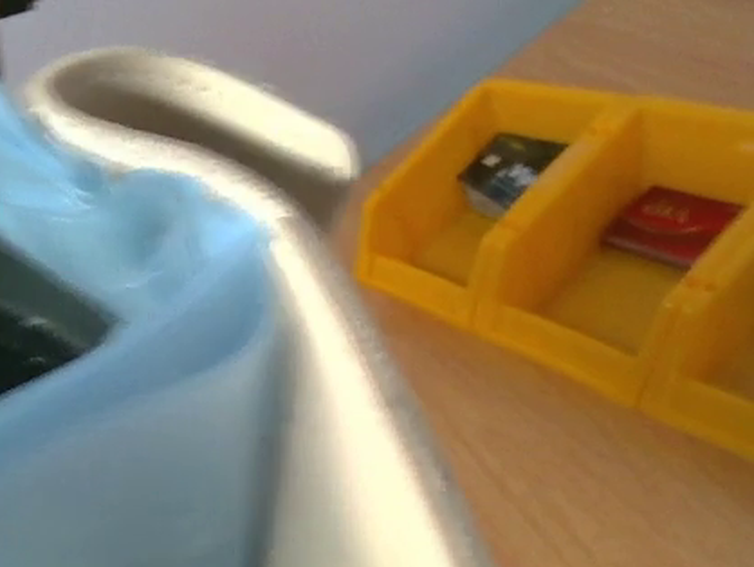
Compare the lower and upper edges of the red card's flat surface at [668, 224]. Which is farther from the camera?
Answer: The upper edge.
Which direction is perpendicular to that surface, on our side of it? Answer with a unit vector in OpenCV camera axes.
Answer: [-0.32, -0.62, -0.71]
